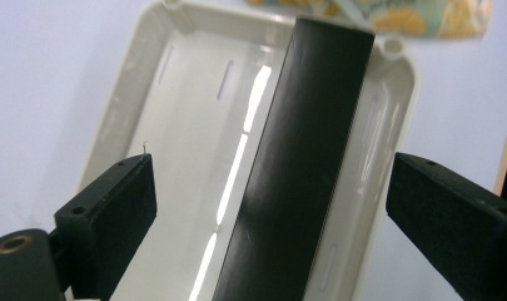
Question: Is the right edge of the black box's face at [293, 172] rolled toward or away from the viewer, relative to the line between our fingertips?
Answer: toward the viewer

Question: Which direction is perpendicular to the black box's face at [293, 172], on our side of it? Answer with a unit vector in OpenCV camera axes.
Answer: [-0.12, -0.11, -0.99]

